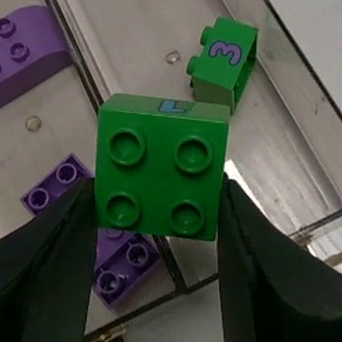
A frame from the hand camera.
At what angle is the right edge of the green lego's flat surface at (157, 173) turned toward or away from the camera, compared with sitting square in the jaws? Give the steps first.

Normal (right, down, forward): (-0.11, 0.28, -0.95)
Line between the fingertips: (1.00, 0.01, -0.02)
Result: toward the camera by 5°

